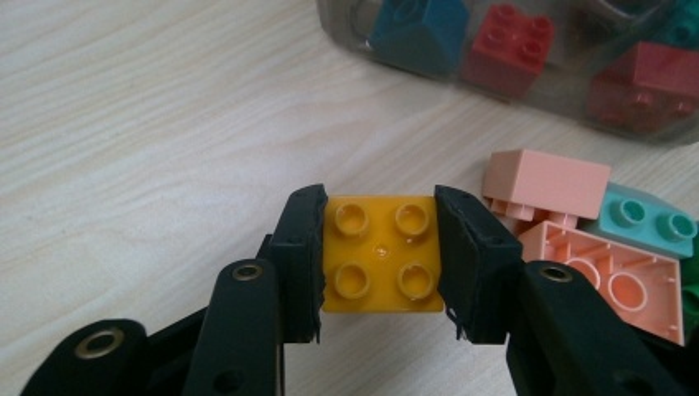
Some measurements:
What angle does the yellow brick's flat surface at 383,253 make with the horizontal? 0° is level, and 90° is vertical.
5 degrees
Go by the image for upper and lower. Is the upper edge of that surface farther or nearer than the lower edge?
farther
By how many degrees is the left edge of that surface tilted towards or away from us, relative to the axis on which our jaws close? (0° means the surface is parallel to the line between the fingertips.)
towards by 1 degree
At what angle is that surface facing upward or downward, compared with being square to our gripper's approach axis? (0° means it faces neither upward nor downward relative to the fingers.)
up by 34 degrees
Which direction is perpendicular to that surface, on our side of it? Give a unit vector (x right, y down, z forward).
x=0.02, y=-0.29, z=-0.96
